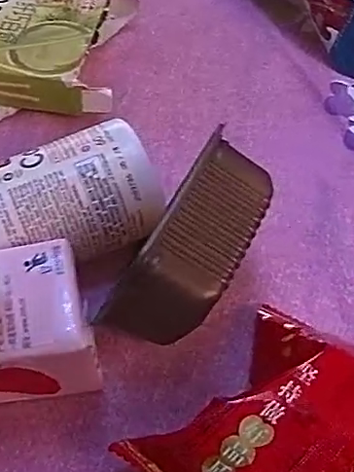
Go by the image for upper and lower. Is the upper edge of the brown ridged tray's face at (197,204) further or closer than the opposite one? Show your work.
Normal (right, down, forward): (0.32, -0.27, -0.91)
Result: further
